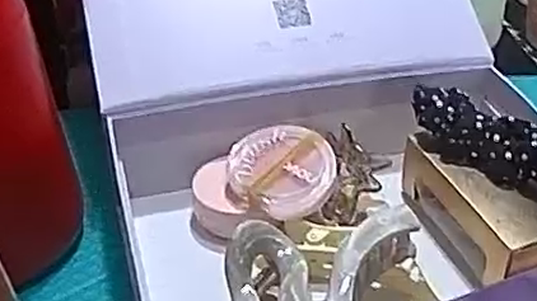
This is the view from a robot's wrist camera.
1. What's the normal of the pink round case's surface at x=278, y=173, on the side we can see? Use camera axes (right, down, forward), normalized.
(-0.06, -0.62, -0.78)
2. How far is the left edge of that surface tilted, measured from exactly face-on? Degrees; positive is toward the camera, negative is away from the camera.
-3
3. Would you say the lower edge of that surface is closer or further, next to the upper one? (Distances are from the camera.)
Closer
